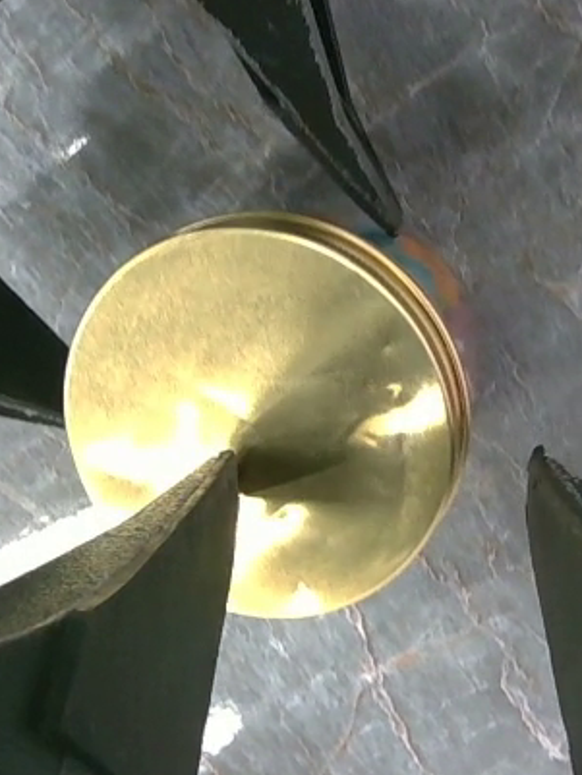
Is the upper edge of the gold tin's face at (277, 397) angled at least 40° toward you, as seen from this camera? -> no
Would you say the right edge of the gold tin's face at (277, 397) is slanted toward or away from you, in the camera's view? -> toward me
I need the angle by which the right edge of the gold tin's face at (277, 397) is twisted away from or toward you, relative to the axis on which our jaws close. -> 12° toward me
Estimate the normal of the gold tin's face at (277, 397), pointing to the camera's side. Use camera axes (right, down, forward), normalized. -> x=-0.32, y=0.24, z=-0.92
